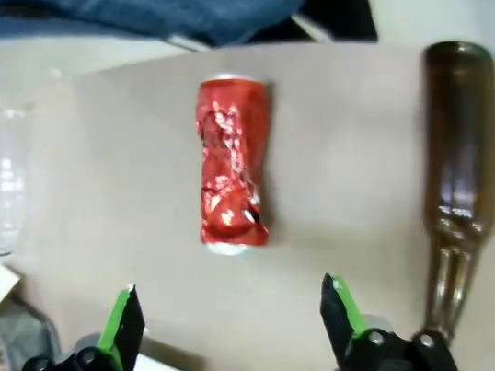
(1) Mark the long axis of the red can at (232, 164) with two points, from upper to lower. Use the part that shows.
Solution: (230, 74) and (234, 254)
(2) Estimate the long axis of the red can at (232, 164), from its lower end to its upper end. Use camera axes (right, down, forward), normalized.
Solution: [-0.01, -1.00, -0.08]
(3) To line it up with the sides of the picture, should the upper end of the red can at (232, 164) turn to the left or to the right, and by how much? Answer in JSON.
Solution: {"turn": "right", "degrees": 1}
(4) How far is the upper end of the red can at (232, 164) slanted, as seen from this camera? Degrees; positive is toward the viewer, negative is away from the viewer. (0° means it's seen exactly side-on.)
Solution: 1
